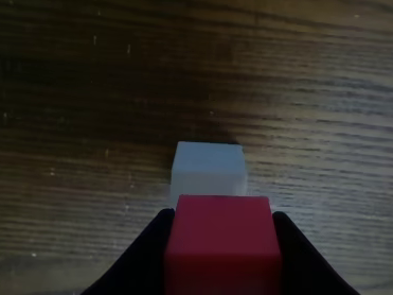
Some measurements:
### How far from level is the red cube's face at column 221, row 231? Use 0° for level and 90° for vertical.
84°

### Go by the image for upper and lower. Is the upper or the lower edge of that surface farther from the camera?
upper

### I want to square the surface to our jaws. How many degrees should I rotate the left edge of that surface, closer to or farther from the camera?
turn it 5° farther from the camera

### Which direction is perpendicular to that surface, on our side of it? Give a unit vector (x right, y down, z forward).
(0.05, -0.89, -0.45)

